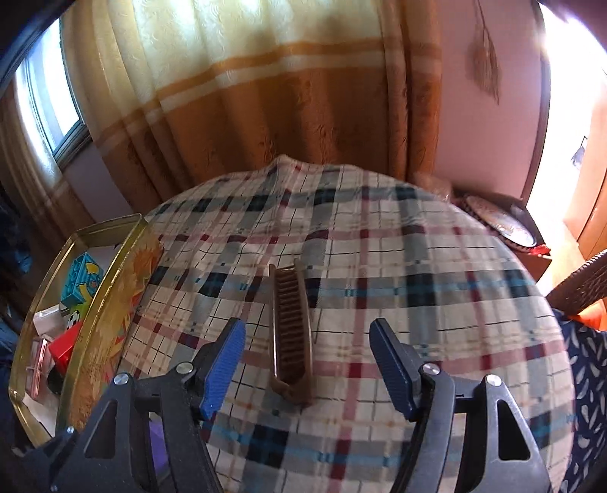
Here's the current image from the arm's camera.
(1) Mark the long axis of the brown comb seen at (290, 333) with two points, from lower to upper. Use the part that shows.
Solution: (295, 405) and (287, 260)
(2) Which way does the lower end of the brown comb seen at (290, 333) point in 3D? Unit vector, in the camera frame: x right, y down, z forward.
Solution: (0.07, 0.69, -0.72)
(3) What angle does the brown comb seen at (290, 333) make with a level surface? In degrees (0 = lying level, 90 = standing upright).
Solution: 2°.
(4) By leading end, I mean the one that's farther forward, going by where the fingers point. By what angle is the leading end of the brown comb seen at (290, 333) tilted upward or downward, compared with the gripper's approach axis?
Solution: Upward by 33°.
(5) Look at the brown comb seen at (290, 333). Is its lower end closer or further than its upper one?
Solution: Closer.
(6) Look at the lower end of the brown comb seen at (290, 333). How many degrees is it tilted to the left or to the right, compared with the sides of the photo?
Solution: To the right by 3°.
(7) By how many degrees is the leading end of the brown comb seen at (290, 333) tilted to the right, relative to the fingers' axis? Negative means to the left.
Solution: -5
